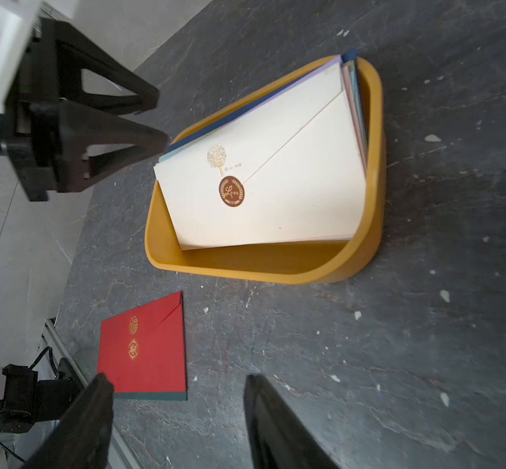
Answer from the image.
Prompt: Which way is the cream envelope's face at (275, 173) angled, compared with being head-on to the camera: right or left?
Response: left

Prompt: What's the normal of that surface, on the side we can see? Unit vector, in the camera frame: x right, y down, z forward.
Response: [-0.55, 0.32, -0.77]

